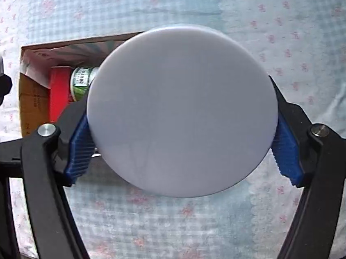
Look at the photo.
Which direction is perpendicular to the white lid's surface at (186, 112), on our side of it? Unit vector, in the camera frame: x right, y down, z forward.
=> (-0.07, 0.40, -0.91)
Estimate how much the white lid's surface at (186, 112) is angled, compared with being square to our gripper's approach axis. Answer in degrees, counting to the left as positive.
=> 3
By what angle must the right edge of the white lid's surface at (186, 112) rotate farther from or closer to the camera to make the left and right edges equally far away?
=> turn it farther from the camera by 1 deg
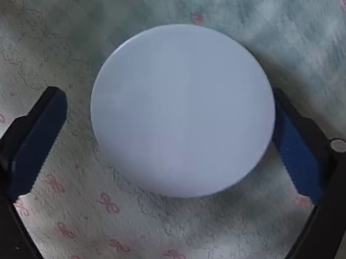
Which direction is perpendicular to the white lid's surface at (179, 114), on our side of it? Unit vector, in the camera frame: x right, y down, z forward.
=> (-0.15, 0.35, -0.92)
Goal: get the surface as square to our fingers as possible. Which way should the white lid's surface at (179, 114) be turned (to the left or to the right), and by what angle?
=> turn it right by 12 deg
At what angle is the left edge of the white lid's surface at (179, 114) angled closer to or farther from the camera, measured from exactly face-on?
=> farther by 8 deg
